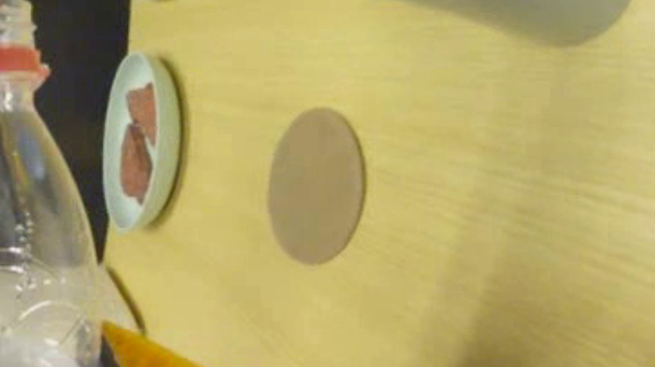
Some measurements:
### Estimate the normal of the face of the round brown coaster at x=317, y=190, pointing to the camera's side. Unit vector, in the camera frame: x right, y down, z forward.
[-0.82, -0.01, -0.57]

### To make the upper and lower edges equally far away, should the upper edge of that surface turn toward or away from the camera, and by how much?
Turn it toward the camera by 1 deg.

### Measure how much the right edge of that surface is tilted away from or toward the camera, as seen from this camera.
Toward by 56 deg.

